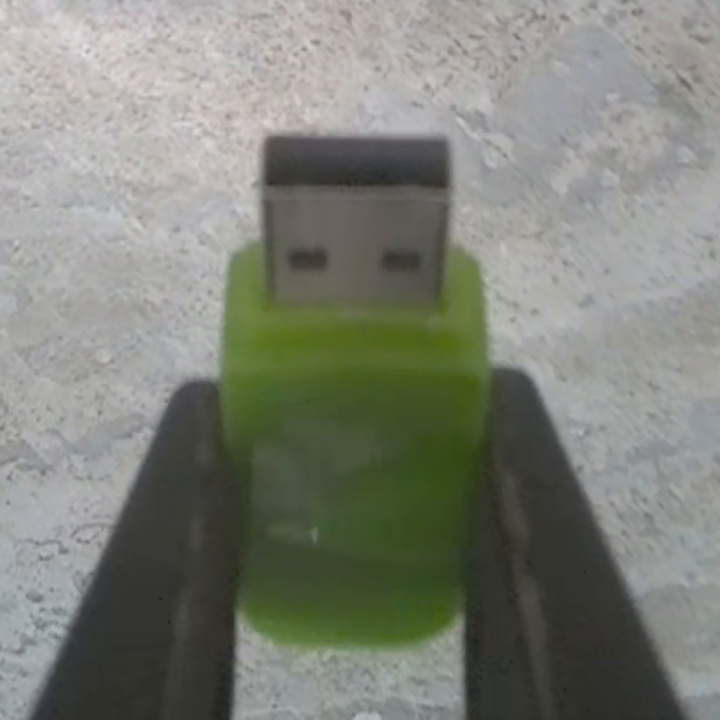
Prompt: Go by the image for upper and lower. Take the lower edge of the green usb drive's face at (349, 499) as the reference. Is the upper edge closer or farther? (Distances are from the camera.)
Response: Closer

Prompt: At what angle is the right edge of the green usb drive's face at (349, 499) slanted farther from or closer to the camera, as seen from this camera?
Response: Farther by 1°

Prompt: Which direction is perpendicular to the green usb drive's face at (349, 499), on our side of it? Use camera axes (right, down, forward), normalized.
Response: (0.02, 0.67, -0.74)

